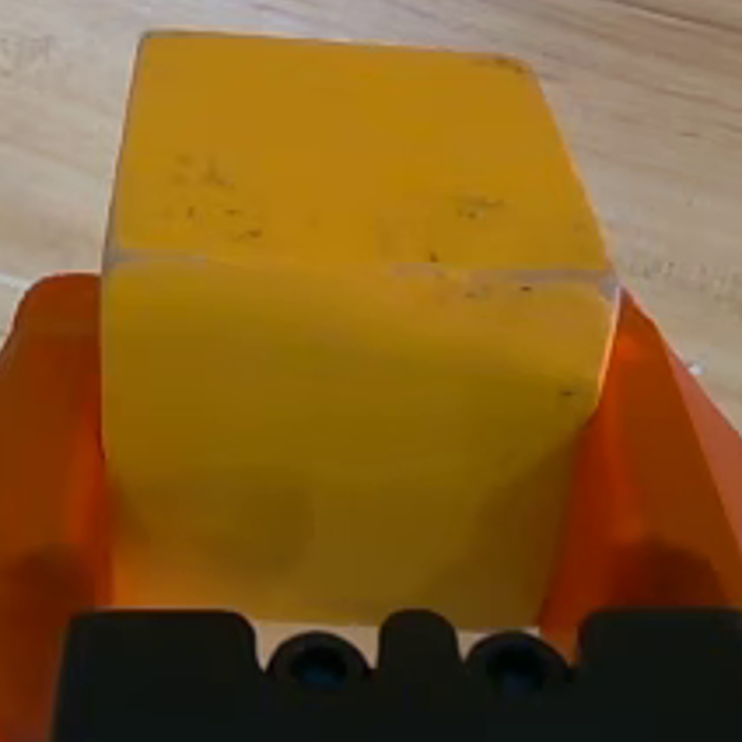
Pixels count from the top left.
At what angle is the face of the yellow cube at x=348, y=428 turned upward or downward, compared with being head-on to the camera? Downward by 39 degrees.
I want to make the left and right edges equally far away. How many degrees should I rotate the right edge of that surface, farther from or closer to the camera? Turn it closer to the camera by 5 degrees.
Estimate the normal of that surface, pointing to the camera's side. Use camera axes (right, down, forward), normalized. (0.08, 0.59, -0.80)
